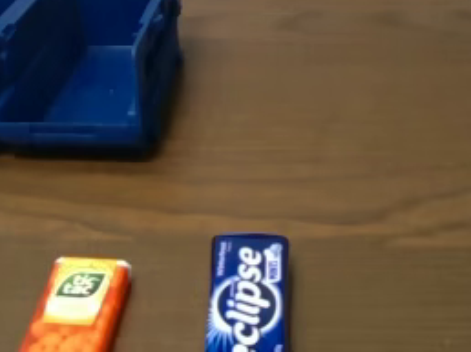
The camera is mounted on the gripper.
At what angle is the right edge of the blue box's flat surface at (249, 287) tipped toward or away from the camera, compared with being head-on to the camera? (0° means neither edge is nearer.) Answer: toward by 2 degrees
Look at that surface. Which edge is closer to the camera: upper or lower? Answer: lower
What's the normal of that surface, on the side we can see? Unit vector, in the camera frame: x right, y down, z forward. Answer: (-0.05, -0.74, -0.68)
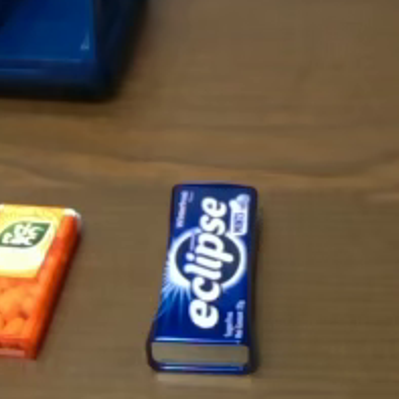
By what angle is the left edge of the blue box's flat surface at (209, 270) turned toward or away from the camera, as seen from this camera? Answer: away by 2 degrees
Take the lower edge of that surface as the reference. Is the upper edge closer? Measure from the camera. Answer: no
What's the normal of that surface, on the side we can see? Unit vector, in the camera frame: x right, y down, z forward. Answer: (-0.04, -0.66, -0.75)
